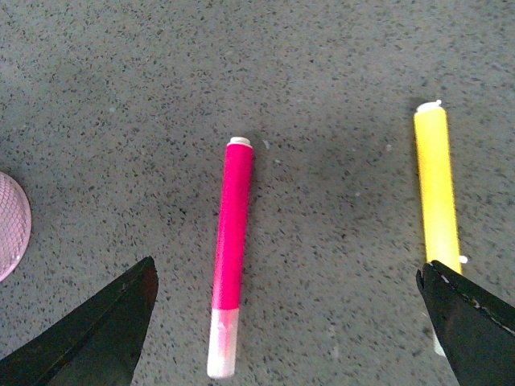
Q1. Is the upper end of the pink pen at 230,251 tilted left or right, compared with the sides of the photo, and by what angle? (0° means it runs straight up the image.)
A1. 5° right.

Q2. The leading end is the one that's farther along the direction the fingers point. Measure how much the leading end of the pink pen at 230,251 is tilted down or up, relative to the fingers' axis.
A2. 53° up.

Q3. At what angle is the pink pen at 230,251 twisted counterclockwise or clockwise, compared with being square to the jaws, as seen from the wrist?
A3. 5° clockwise.

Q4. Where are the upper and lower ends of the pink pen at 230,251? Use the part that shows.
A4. 241,137 and 218,378

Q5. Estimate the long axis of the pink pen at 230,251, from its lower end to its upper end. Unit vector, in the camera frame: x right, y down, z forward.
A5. (0.09, -0.99, 0.13)

